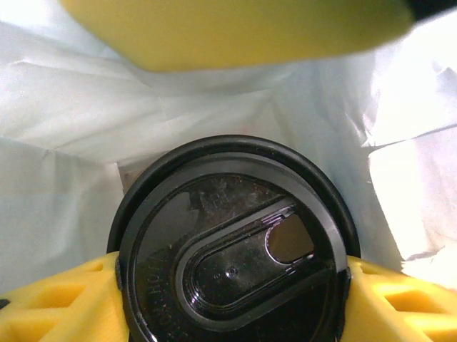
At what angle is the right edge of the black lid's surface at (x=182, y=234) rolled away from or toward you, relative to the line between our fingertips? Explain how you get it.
Normal (right, down, forward): x=0.00, y=-0.13, z=-0.99
Line between the fingertips: x=1.00, y=0.00, z=-0.02
Result: 1° away from me
